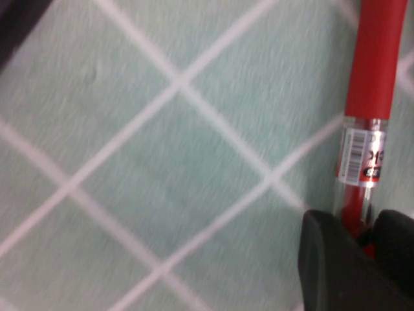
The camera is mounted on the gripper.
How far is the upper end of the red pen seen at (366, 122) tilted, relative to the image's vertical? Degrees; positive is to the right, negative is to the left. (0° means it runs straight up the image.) 8
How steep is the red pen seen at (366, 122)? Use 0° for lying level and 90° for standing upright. 2 degrees.
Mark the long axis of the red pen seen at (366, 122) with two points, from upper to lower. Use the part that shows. (382, 0) and (350, 235)
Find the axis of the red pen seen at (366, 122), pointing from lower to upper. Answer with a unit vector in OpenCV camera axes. [0.06, -0.98, -0.18]
